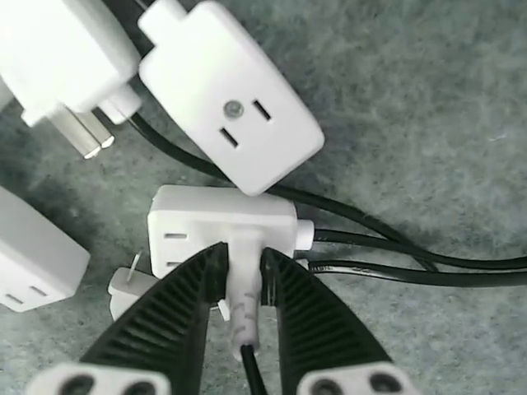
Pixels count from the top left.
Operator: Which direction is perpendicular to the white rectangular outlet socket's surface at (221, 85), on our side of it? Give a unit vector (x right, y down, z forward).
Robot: (-0.01, 0.45, -0.89)
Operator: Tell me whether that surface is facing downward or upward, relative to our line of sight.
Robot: Down
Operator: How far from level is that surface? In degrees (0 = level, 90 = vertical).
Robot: 2 degrees
